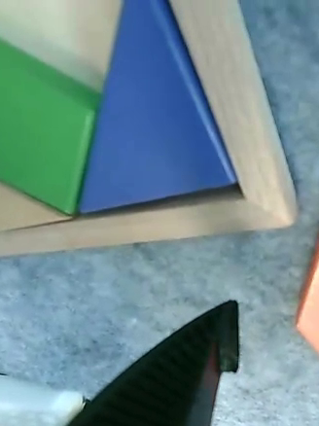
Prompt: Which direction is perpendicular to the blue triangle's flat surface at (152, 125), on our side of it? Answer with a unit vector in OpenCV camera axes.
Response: [-0.39, 0.57, -0.73]

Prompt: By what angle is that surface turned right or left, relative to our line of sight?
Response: 27° left

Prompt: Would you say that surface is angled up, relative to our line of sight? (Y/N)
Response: N

